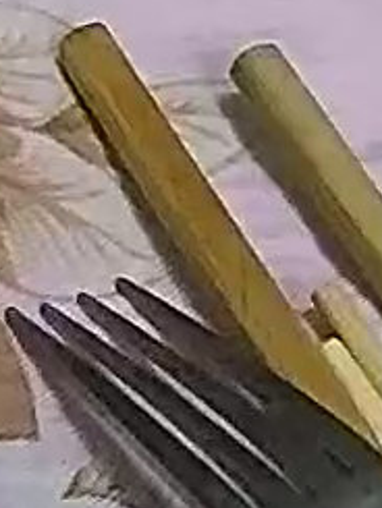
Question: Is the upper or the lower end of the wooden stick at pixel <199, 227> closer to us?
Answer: The lower end

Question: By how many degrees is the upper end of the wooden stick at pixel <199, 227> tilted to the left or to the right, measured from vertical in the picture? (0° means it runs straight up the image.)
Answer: 35° to the left

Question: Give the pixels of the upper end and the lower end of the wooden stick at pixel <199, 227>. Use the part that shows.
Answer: <66, 33> and <333, 420>

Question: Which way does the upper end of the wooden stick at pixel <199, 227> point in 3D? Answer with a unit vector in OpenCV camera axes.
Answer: (-0.52, -0.76, 0.38)

